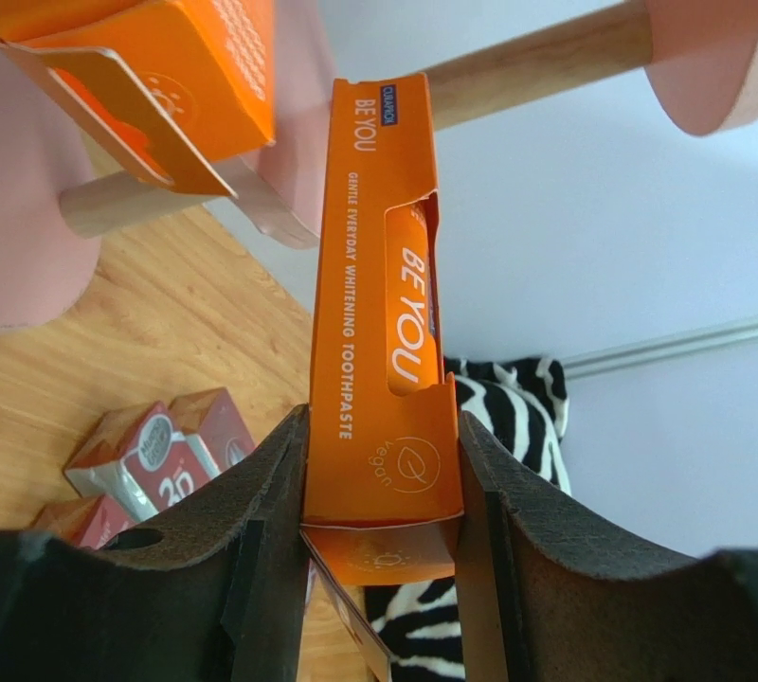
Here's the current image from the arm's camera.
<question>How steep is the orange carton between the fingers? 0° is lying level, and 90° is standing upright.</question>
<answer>2 degrees</answer>
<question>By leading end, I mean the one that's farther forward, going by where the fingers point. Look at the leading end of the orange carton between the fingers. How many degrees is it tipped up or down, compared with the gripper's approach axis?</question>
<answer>up by 4 degrees</answer>
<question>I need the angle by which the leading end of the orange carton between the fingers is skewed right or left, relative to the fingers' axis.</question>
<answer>left by 1 degree</answer>
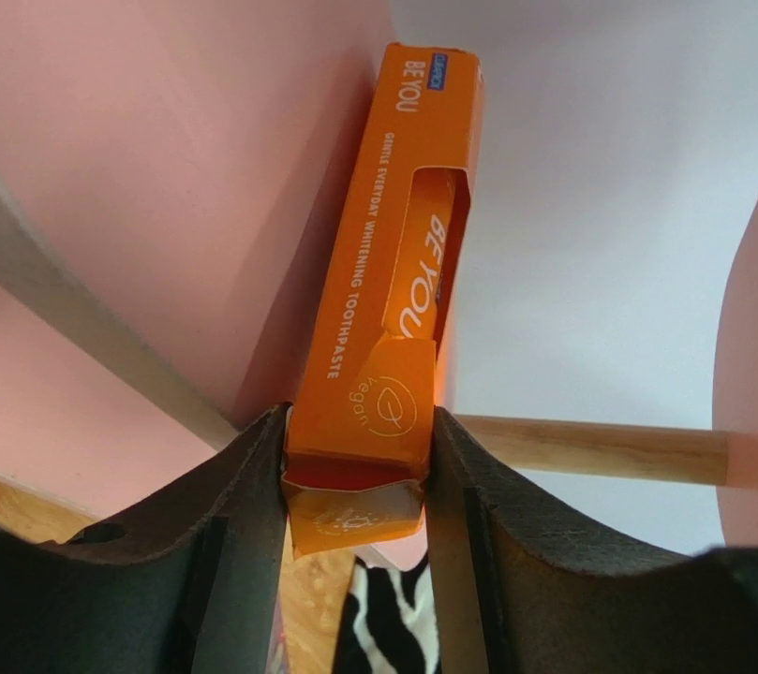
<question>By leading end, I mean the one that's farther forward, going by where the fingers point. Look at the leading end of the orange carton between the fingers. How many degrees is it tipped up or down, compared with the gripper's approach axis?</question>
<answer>up by 10 degrees</answer>
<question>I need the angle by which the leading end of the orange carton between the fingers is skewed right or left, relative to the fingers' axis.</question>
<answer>right by 11 degrees</answer>
